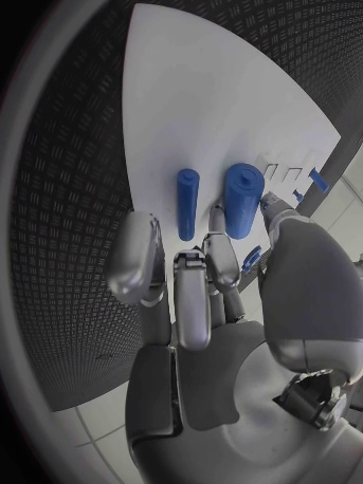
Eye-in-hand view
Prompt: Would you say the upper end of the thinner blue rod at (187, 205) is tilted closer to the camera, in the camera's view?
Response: yes

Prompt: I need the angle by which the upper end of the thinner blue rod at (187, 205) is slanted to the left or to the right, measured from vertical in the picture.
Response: right by 3°

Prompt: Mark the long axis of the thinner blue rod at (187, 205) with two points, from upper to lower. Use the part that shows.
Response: (189, 169) and (186, 240)

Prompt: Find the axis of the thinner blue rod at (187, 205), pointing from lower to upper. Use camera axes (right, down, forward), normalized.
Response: (-0.02, -0.59, -0.80)

